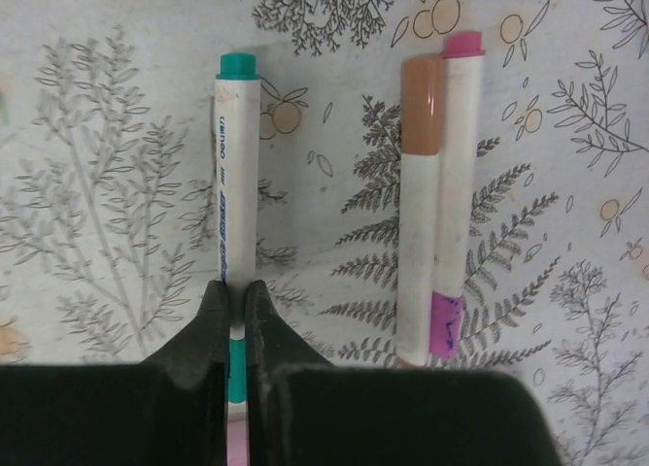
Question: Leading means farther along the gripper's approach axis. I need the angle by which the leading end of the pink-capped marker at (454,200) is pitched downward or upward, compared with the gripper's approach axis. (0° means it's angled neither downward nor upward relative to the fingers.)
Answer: 61° up.

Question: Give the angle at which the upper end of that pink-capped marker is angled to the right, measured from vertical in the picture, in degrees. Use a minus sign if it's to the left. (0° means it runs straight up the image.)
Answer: 5

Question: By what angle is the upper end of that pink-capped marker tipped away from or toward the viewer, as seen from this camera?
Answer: 19° toward.

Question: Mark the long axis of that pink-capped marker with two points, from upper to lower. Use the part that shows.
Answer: (467,31) and (441,357)

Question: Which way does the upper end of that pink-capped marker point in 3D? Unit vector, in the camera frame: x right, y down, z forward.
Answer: (-0.03, -0.93, -0.37)

